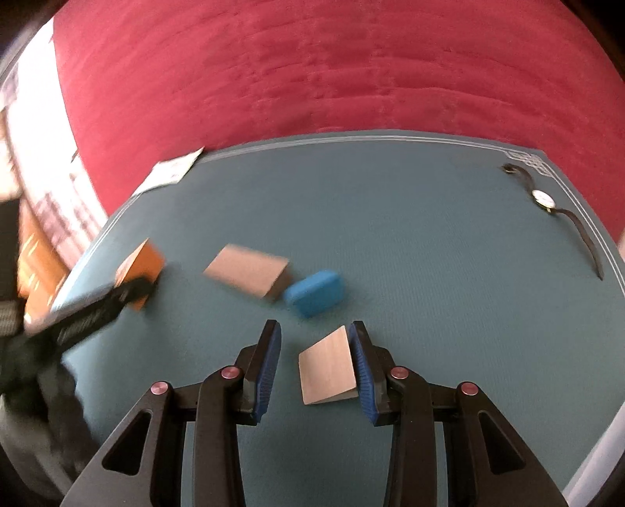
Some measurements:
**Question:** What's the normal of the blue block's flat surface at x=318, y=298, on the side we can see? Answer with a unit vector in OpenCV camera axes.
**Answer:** (0.41, 0.53, -0.74)

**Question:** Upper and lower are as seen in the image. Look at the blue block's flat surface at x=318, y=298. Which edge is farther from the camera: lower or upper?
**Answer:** lower

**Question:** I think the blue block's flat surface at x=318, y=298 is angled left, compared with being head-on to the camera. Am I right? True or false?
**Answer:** false

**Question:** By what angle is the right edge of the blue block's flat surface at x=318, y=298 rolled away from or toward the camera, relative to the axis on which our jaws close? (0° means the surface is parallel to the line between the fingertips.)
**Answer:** away by 24°

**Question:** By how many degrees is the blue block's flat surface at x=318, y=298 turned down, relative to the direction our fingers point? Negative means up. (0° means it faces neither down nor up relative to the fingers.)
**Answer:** 24

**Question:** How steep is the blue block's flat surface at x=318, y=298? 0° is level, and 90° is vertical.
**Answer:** 84°

